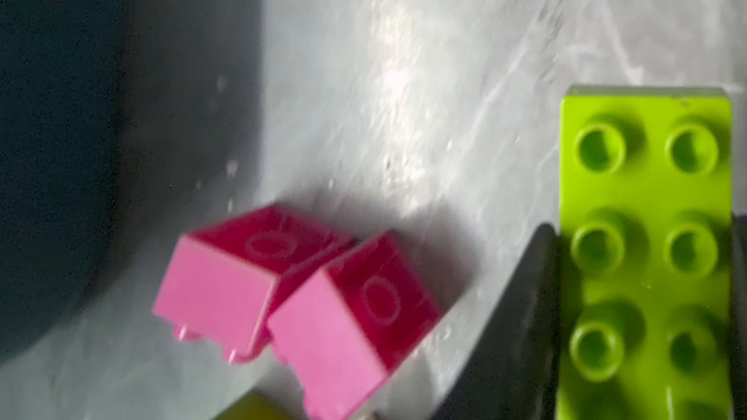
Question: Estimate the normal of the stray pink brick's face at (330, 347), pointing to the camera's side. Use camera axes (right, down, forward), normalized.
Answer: x=-0.53, y=0.24, z=-0.81

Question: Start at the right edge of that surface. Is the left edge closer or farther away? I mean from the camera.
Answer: farther away

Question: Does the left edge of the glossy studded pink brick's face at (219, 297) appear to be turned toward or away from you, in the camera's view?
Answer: away

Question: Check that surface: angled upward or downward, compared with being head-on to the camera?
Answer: down

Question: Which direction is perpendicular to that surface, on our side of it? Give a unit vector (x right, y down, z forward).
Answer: x=-0.46, y=0.23, z=-0.85

